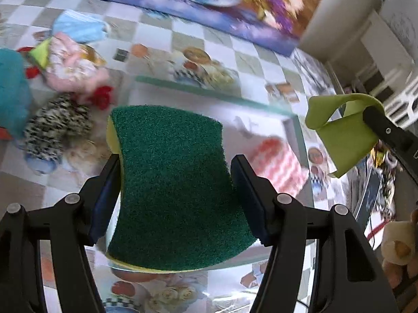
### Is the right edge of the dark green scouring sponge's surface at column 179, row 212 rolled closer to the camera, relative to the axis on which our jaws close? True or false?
false

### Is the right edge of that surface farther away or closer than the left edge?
farther away

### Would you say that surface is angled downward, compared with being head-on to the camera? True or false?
false

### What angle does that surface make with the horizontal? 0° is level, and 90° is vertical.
12 degrees

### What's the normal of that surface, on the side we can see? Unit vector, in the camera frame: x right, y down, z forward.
[0.34, -0.47, -0.82]

